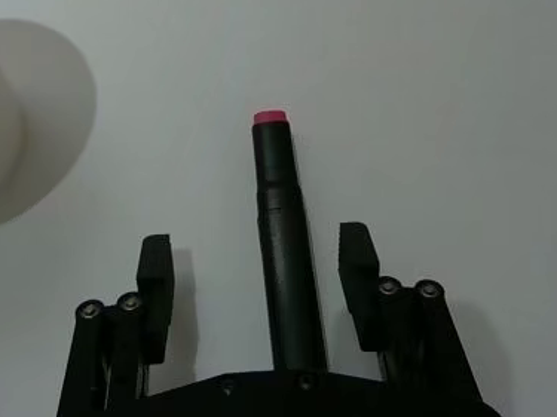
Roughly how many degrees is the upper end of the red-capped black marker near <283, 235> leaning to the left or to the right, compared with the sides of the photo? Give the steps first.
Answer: Ends: upper <268, 111>; lower <300, 373>
Result: left by 7°
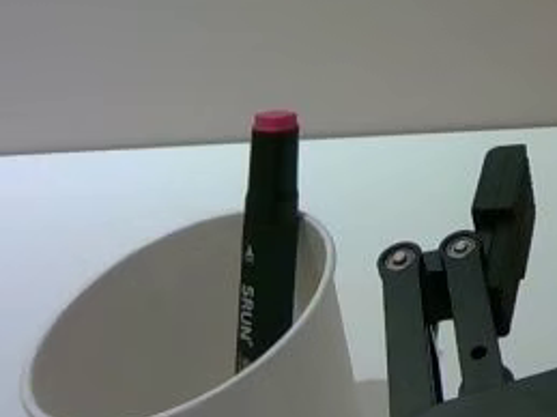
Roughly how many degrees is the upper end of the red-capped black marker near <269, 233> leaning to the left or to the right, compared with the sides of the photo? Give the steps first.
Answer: Ends: upper <275, 111>; lower <263, 366>
Result: right by 3°
